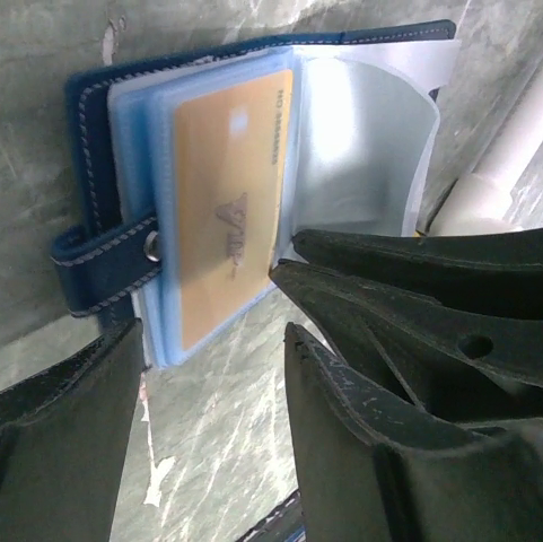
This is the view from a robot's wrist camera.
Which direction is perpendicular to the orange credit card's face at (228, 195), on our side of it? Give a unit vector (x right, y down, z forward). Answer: x=0.79, y=0.38, z=-0.47
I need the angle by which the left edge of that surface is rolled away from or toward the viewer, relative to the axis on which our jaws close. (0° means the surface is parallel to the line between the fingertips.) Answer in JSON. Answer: {"direction": "toward", "degrees": 49}
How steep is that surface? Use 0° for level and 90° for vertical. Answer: 9°
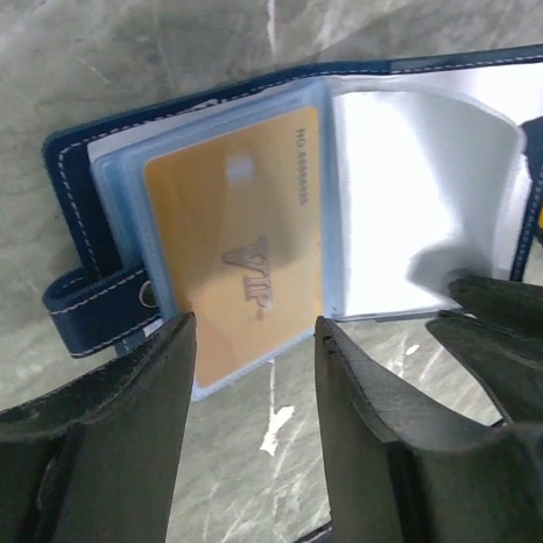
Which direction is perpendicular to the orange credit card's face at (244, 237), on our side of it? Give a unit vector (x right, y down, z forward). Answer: x=0.53, y=0.47, z=-0.70
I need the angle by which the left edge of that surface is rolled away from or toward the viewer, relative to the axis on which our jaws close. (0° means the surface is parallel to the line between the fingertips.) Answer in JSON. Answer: {"direction": "toward", "degrees": 33}
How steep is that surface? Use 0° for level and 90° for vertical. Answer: 3°
